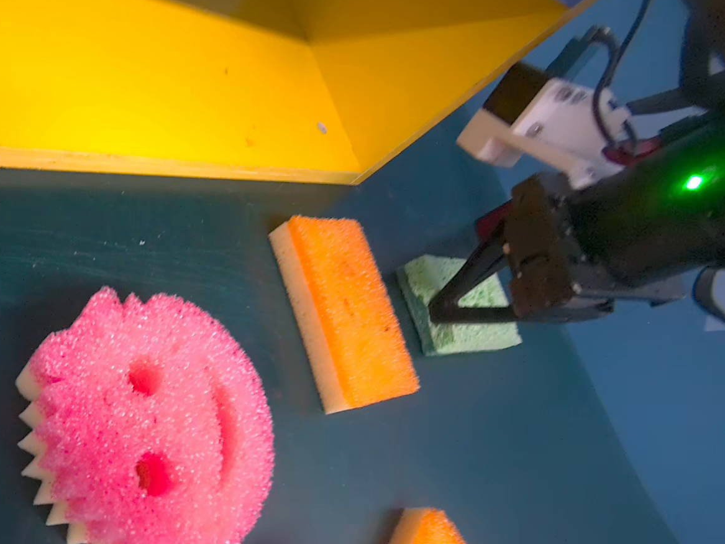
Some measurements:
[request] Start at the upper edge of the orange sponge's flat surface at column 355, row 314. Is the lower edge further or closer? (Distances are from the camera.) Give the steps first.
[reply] Normal (right, down, forward): (0.77, -0.41, -0.48)
Result: Closer
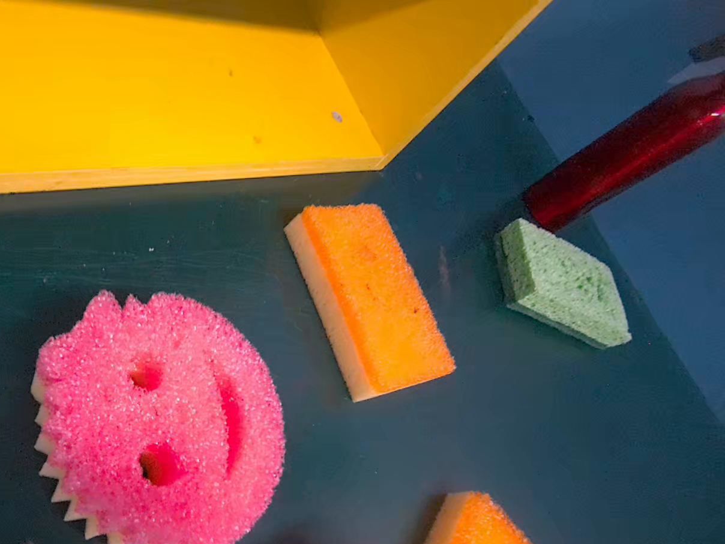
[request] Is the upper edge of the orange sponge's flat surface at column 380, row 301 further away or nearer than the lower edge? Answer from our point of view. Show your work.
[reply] Normal (right, down, forward): (0.68, -0.49, -0.55)
Result: Further away
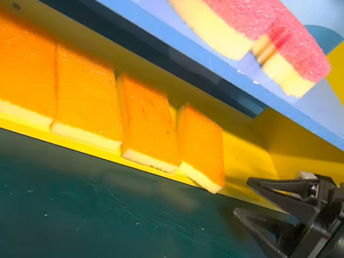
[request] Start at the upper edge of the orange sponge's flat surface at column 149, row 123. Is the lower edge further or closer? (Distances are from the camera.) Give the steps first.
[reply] Normal (right, down, forward): (0.64, -0.56, -0.53)
Result: Closer
